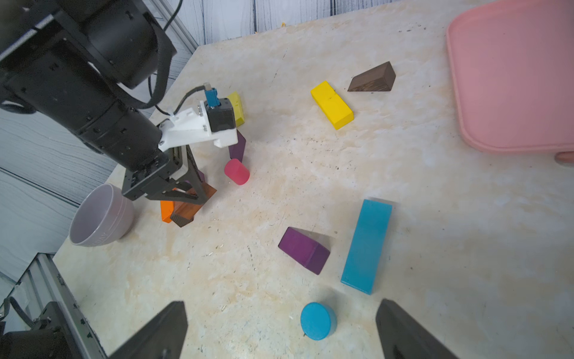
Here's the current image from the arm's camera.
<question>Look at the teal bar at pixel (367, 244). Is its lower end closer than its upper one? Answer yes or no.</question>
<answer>yes</answer>
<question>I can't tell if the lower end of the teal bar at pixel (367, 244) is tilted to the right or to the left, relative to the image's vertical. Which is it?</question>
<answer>to the left</answer>
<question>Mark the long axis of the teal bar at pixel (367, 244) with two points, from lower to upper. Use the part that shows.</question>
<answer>(355, 289) and (378, 201)</answer>
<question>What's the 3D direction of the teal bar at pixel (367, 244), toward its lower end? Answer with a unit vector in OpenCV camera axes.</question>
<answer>(-0.38, 0.86, -0.34)</answer>
